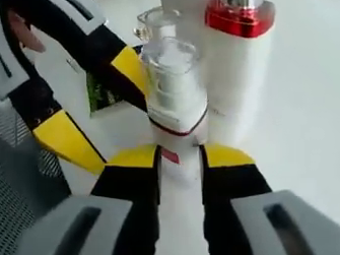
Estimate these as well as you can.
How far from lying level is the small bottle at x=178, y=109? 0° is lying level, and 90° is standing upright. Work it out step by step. Ends: upper x=173, y=36; lower x=184, y=180
Axis, lower to upper (right, down, forward): (-0.08, -0.66, -0.75)
Up: (-0.11, -0.59, -0.80)
Result: 85 degrees
